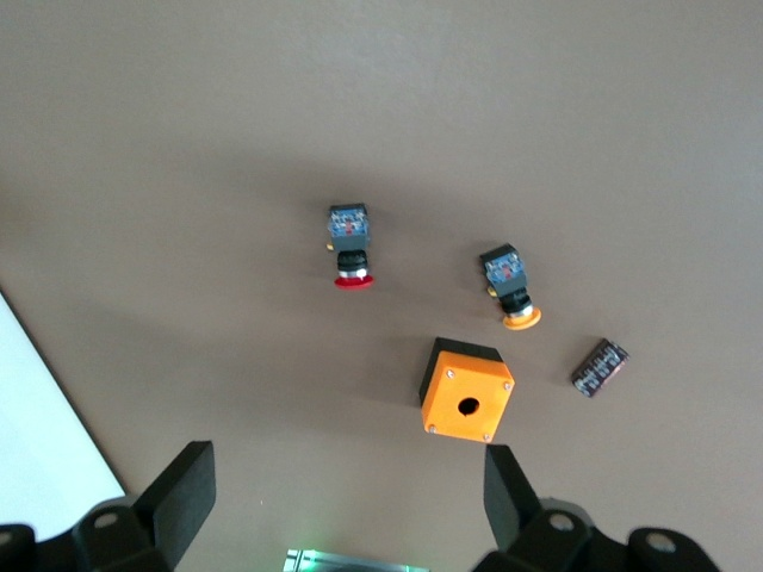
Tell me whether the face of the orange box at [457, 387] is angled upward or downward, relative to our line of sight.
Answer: down
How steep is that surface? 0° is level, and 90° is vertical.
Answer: 2 degrees
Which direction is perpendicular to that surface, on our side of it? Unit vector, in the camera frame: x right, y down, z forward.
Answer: [0.02, 0.34, -0.94]
